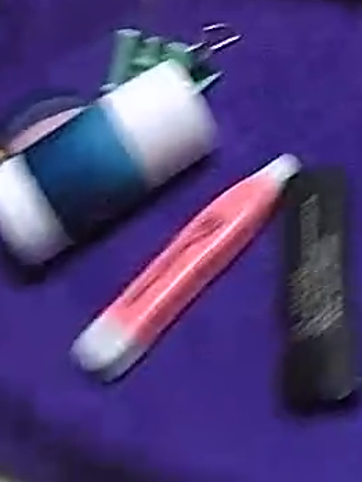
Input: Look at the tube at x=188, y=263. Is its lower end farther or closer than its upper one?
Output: closer
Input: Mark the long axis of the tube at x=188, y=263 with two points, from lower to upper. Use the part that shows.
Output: x=86, y=372 and x=295, y=156
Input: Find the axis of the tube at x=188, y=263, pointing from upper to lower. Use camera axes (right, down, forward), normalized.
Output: [-0.69, 0.68, -0.24]
